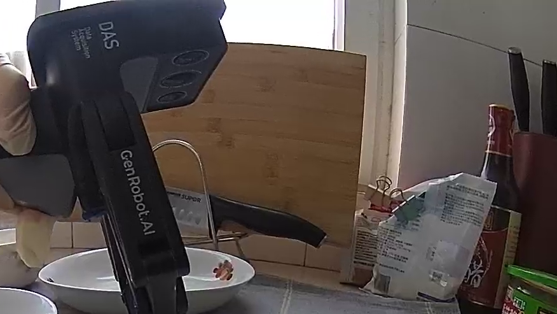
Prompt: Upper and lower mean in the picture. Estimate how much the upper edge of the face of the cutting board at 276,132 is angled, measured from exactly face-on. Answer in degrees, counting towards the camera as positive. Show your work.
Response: Normal (right, down, forward): [-0.06, -0.36, -0.93]
Result: -24

